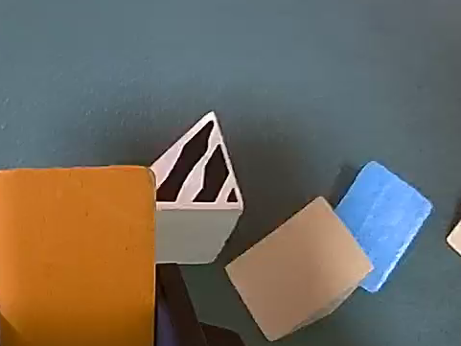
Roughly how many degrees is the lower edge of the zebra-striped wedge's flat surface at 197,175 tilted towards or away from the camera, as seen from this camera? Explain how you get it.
Normal (right, down, forward): x=0.28, y=-0.65, z=-0.71
Result: towards the camera by 42 deg
